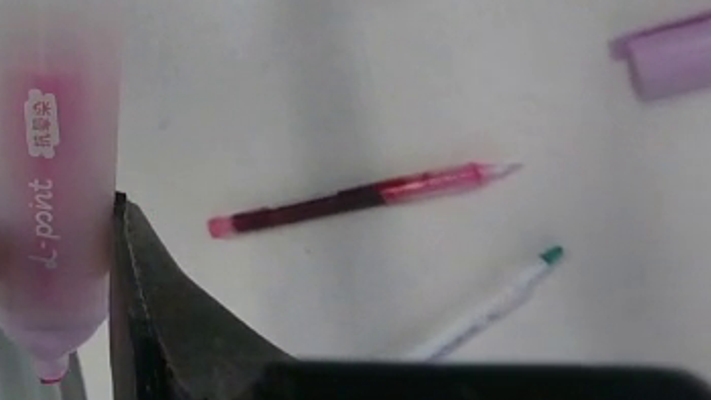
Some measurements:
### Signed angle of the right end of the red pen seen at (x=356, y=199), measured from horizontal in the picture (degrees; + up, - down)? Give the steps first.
Ends: right (x=519, y=166); left (x=209, y=230)
Result: 12

